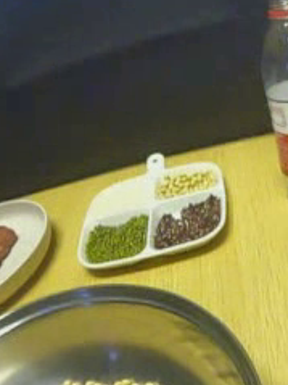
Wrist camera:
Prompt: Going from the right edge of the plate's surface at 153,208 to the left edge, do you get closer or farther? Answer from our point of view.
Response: farther

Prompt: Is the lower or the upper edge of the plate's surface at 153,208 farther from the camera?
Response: the upper edge

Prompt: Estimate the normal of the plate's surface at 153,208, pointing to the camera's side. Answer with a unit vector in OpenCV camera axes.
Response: (-0.35, -0.79, -0.49)

